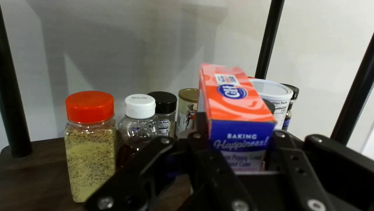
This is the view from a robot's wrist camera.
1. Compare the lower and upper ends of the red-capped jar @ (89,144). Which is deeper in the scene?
the lower end
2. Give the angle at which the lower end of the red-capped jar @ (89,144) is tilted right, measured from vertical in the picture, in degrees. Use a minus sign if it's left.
0
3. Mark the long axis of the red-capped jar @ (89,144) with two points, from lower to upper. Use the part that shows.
(89,201) and (90,90)
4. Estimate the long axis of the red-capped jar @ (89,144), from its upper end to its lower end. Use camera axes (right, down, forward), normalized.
(-0.15, 0.93, 0.33)
